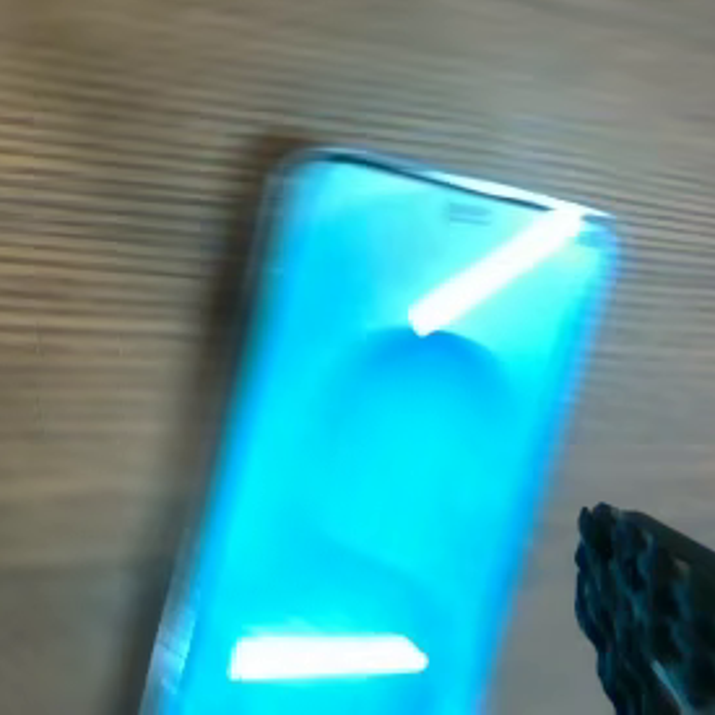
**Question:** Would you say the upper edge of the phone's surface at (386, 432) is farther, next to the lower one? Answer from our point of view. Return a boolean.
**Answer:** false

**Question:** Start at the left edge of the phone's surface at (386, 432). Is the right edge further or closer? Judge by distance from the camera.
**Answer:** further

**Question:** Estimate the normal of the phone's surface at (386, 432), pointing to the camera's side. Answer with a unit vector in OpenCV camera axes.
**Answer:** (0.52, 0.33, -0.79)

